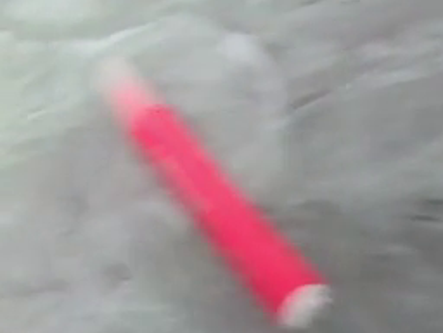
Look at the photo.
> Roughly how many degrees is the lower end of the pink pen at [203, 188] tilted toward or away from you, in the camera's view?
37 degrees toward
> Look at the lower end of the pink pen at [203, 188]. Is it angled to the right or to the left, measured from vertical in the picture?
Right
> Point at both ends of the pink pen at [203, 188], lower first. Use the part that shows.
[314, 316] and [105, 60]
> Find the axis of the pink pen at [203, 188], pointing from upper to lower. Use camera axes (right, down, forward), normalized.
x=0.56, y=0.60, z=-0.57
